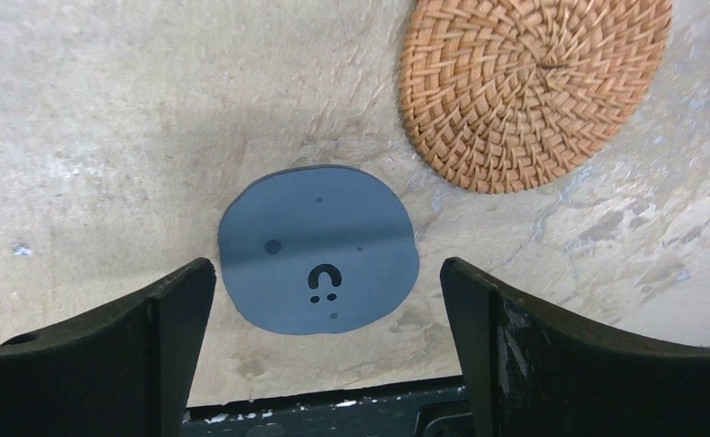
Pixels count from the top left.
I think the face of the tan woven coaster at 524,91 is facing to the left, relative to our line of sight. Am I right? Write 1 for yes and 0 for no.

0

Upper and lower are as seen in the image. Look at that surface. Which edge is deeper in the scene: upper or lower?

Lower

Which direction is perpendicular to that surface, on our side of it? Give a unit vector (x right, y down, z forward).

[0.22, 0.47, -0.86]

